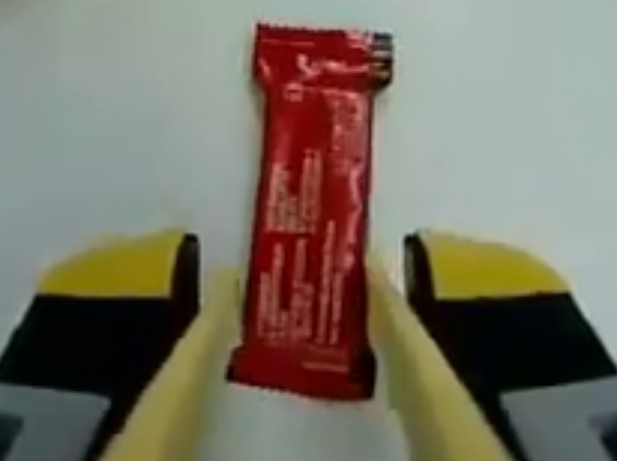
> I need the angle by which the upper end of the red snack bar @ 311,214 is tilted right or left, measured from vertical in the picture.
Right by 3 deg
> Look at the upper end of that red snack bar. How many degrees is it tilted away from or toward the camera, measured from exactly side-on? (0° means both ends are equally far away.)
Away by 8 deg
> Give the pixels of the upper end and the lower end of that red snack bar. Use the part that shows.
320,27 and 301,399
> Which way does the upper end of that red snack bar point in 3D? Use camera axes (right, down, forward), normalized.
[0.05, -0.99, 0.10]
